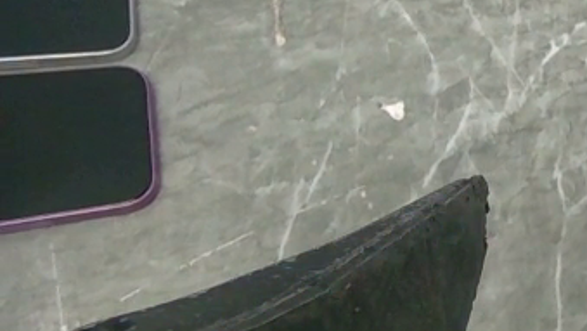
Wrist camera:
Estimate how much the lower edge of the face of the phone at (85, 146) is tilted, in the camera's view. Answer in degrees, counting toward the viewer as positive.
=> 27
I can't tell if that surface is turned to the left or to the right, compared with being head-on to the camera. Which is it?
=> left
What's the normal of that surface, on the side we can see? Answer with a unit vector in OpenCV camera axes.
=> [-0.10, -0.42, -0.90]
